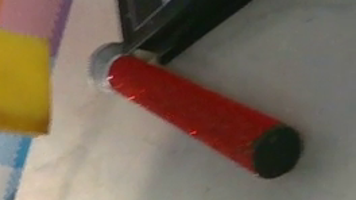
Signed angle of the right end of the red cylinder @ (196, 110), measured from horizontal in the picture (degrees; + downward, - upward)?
28
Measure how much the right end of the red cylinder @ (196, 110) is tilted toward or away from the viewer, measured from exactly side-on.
48° toward
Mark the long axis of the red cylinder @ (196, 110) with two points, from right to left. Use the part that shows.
(295, 163) and (109, 65)
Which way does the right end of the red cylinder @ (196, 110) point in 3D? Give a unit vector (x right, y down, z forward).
(0.58, 0.32, -0.75)
